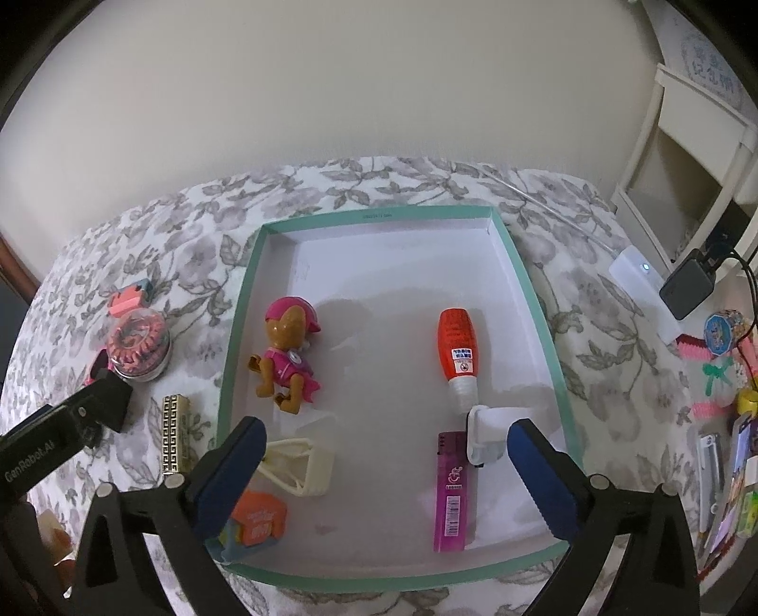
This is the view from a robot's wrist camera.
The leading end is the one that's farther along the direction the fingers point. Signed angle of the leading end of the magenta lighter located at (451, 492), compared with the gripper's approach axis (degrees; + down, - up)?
-47
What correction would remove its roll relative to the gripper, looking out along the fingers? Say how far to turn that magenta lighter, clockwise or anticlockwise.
turn it 3 degrees anticlockwise
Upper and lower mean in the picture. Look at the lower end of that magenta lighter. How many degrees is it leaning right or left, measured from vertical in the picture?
1 degree left
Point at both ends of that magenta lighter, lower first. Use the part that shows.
(449, 551) and (451, 432)
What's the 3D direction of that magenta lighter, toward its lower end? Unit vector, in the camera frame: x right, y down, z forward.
[-0.05, 0.84, -0.55]
